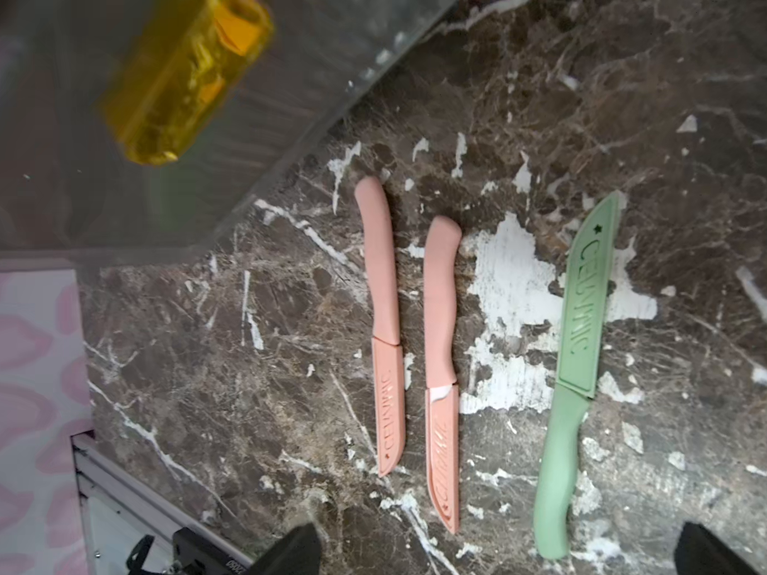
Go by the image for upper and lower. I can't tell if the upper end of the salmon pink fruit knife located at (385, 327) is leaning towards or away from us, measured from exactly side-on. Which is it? Towards
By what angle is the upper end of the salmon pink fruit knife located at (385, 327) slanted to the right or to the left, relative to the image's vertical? 4 degrees left
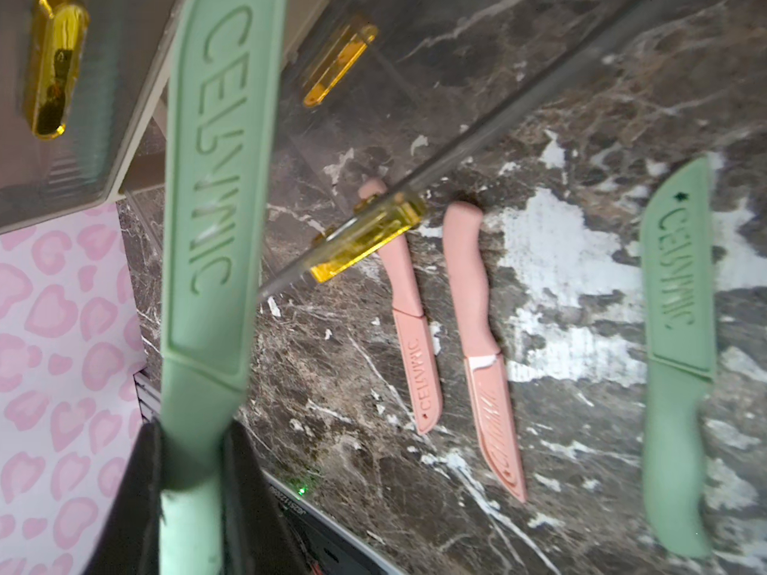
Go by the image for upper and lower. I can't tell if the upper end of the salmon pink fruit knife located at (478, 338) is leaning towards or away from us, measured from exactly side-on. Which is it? Towards
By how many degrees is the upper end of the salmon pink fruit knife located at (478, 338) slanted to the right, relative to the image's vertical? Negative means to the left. -11
